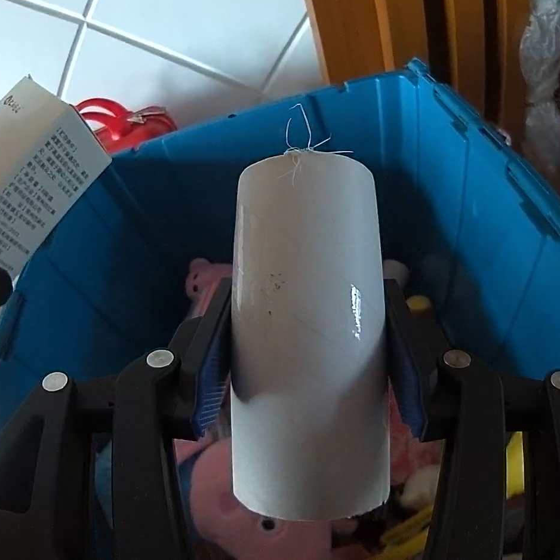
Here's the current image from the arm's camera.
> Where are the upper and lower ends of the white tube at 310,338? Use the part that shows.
308,151 and 312,520
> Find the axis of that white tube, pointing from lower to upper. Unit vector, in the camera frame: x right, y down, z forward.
(0.01, -0.99, 0.17)
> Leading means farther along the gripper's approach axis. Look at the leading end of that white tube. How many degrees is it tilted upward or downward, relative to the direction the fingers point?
up by 52°
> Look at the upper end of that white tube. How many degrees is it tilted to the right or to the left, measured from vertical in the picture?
left by 1°
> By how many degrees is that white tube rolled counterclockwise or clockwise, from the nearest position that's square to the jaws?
CCW by 1°
